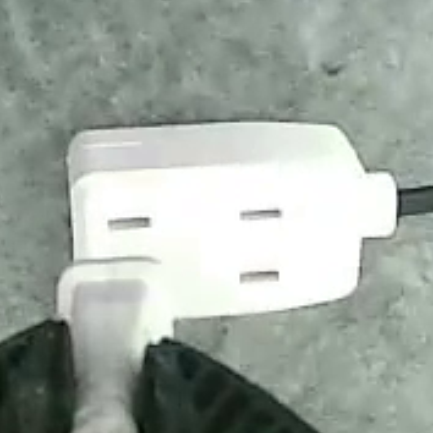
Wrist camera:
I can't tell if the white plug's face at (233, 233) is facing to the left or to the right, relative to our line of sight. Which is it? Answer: Right.
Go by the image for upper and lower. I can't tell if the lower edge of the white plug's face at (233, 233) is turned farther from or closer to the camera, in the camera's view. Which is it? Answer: Farther.
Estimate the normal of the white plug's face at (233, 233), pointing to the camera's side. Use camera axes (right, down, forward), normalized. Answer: [0.18, 0.37, -0.91]
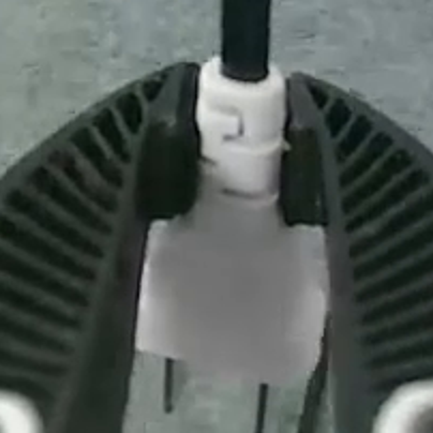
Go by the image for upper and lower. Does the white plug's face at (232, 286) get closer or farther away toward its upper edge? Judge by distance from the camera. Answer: Closer.
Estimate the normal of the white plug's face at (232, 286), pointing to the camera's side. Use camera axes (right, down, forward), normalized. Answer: [-0.13, 0.62, -0.77]
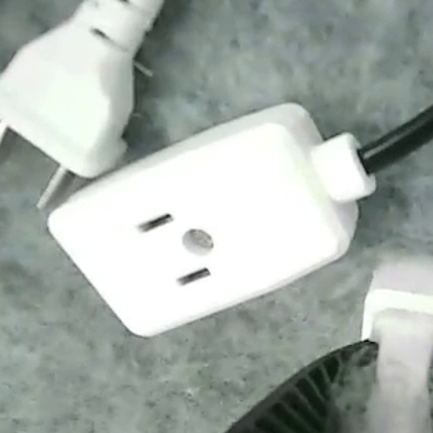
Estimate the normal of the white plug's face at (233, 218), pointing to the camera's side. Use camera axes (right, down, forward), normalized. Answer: [-0.37, 0.43, -0.82]
